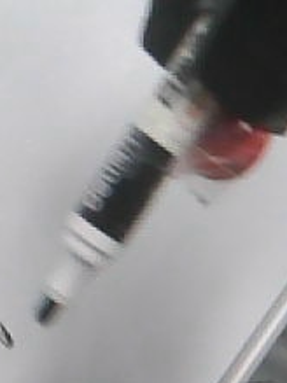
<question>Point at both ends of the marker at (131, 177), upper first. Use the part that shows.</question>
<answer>(222, 25) and (42, 324)</answer>
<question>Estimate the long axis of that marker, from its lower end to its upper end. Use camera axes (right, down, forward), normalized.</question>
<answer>[0.52, -0.85, -0.11]</answer>
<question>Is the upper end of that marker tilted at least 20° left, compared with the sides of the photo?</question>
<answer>Nope</answer>
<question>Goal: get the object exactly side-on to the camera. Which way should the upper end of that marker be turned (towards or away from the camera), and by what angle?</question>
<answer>Turn it away from the camera by 6°</answer>
